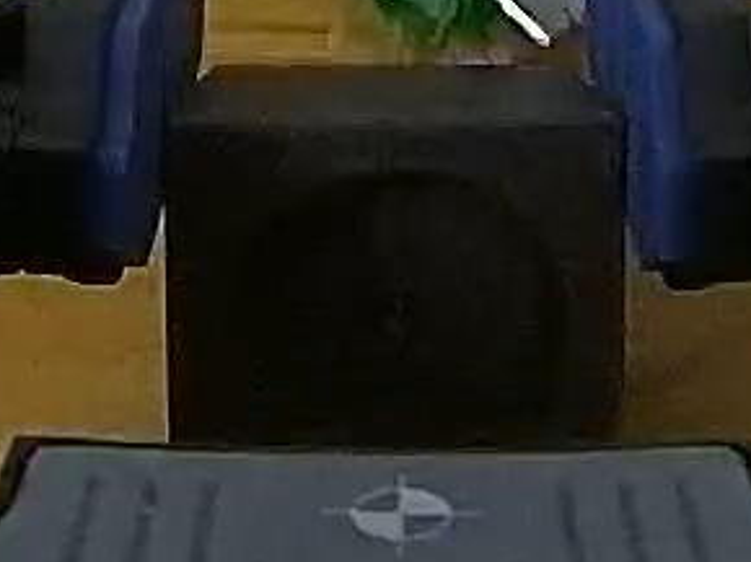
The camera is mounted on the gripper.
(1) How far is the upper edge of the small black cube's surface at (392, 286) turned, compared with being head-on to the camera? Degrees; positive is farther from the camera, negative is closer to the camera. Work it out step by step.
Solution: Normal (right, down, forward): x=0.05, y=0.41, z=-0.91
Result: -24
